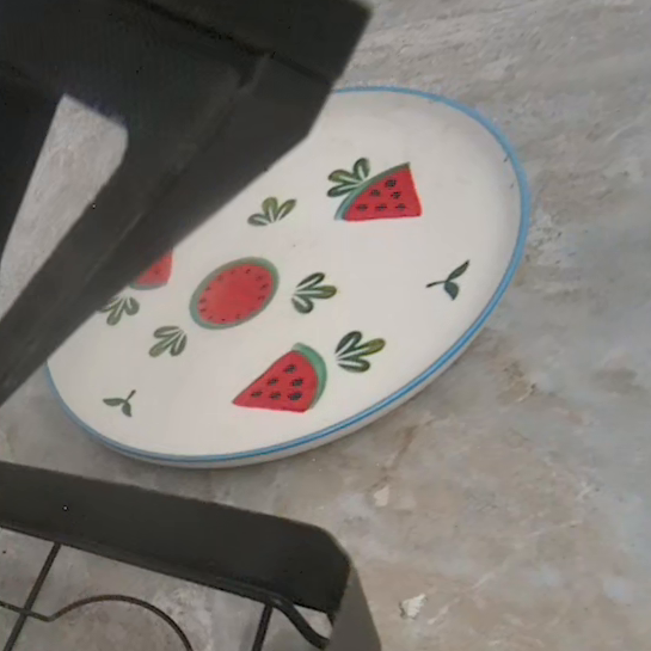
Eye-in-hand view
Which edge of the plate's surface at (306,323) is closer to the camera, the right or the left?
The right edge.
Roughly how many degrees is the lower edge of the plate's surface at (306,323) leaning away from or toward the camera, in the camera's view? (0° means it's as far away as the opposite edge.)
Toward the camera by 43°.
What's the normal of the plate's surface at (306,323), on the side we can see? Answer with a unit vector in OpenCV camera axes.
(-0.22, -0.67, -0.71)
